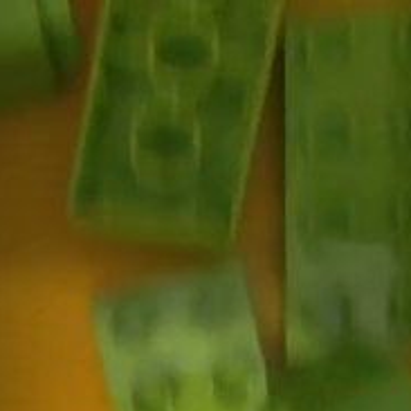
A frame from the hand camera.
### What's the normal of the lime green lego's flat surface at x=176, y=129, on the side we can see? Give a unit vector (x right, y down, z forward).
(-0.03, -0.23, -0.97)

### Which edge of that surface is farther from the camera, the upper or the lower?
The upper edge

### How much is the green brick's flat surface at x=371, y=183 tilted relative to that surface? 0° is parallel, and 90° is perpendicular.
4°

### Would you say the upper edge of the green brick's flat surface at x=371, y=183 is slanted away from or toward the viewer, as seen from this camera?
Away from the viewer

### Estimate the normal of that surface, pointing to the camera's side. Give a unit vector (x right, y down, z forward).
(0.04, -0.21, -0.98)

